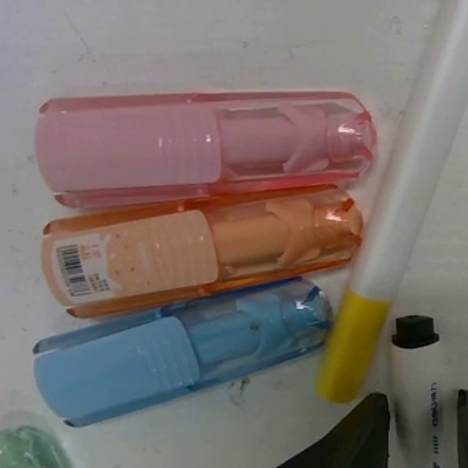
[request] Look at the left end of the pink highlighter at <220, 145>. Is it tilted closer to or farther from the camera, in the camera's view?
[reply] farther
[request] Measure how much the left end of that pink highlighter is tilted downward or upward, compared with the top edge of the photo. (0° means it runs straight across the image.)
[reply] 5° down
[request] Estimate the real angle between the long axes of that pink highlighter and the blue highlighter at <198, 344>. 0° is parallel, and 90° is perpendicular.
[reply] 13°
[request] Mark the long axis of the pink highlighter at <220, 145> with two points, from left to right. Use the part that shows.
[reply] <36, 159> and <374, 132>
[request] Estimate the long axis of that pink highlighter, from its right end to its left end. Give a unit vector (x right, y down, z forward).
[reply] x=-0.92, y=0.09, z=0.38
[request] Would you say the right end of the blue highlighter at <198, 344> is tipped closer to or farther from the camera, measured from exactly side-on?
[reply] closer
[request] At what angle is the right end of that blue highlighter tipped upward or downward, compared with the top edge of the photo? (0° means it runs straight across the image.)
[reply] 17° up
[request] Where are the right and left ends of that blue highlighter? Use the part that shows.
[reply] <329, 304> and <40, 393>
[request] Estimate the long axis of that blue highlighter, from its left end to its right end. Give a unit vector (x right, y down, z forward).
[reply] x=0.87, y=-0.32, z=-0.37
